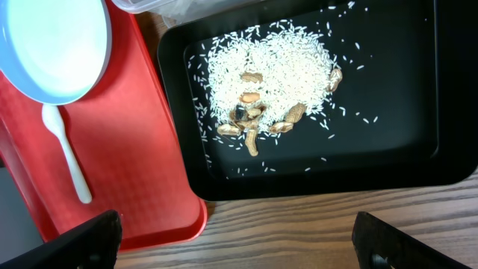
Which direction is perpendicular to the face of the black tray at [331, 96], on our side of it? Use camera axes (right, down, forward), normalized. x=-0.22, y=0.24, z=-0.95
